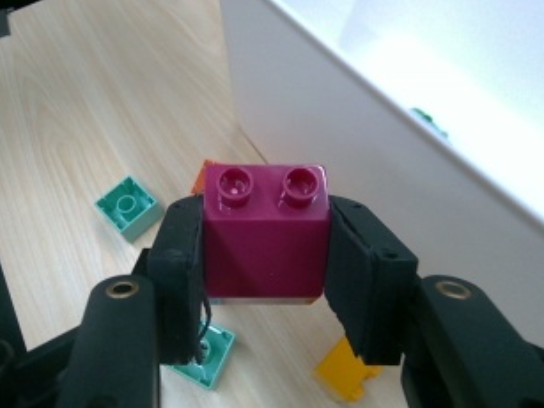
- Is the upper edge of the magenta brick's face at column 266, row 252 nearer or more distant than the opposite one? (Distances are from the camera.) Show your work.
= Normal (right, down, forward): x=0.06, y=0.34, z=-0.94
Result: Nearer.
